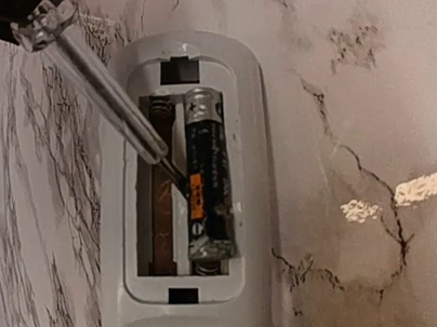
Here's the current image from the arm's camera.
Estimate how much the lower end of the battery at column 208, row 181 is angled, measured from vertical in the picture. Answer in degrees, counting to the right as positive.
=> 4
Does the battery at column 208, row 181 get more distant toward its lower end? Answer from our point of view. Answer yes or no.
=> no
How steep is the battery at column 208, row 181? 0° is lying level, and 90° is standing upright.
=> 8 degrees
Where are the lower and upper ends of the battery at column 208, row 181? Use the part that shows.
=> column 214, row 274 and column 201, row 87
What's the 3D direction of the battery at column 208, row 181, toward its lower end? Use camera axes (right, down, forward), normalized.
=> (0.08, 0.95, -0.30)
